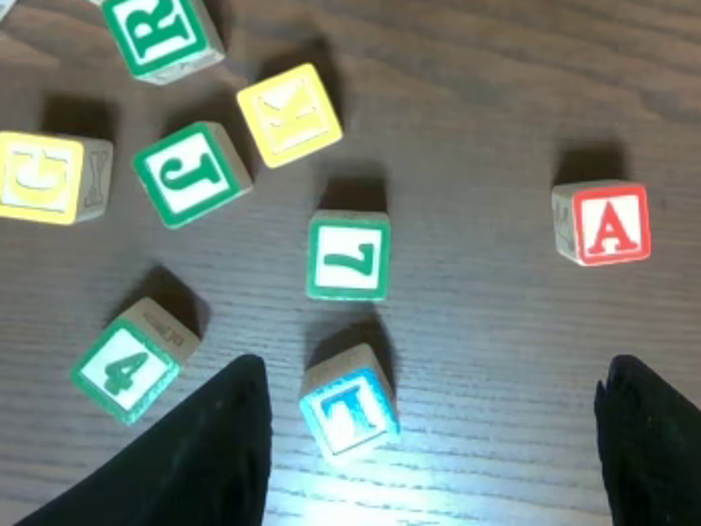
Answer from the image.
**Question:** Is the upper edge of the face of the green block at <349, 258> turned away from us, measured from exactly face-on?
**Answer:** No

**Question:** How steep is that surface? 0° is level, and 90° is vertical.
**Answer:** 1°

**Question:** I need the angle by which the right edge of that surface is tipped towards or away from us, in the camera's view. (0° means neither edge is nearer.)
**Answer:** 0°

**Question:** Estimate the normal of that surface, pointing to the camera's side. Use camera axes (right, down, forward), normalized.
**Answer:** (0.00, 0.20, -0.98)

